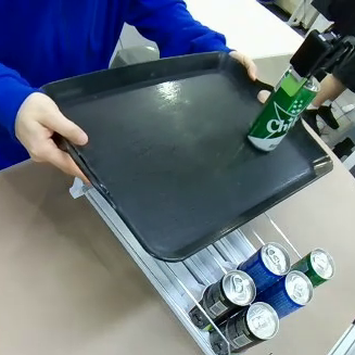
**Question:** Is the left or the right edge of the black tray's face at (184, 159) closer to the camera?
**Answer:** The left edge

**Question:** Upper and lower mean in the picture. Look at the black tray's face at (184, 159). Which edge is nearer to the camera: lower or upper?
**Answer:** The lower edge

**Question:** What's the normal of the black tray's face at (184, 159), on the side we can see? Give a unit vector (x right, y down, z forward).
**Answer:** (0.37, -0.57, -0.74)

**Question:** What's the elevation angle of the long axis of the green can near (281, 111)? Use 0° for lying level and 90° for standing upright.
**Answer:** 81°

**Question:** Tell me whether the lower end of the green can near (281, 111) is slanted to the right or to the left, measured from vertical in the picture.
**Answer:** To the left

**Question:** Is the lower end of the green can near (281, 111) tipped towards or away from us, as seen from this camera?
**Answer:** Away from us

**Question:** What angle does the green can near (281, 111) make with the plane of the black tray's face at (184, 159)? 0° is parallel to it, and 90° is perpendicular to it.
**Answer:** 82°

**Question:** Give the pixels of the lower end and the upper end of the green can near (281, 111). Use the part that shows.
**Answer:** (256, 147) and (306, 74)

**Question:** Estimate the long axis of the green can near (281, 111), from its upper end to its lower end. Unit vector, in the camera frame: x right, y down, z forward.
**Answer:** (-0.25, 0.52, 0.81)

